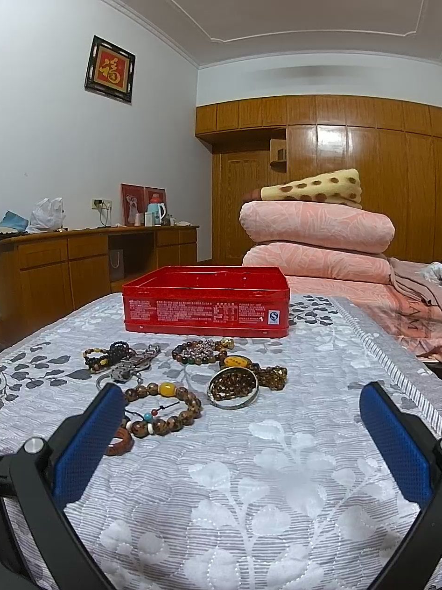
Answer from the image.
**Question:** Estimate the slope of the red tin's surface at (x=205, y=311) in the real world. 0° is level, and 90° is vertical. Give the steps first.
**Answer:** Normal (right, down, forward): (-0.13, 0.22, -0.97)
Up: (0.00, -0.98, -0.22)
Result: 90°.

